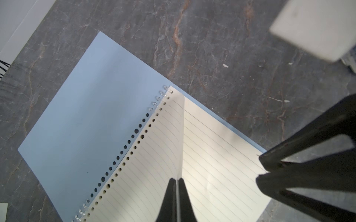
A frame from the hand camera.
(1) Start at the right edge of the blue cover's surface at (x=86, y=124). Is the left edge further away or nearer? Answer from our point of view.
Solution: further away
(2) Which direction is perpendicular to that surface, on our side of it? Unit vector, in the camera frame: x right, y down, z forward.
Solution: [-0.18, -0.15, -0.97]
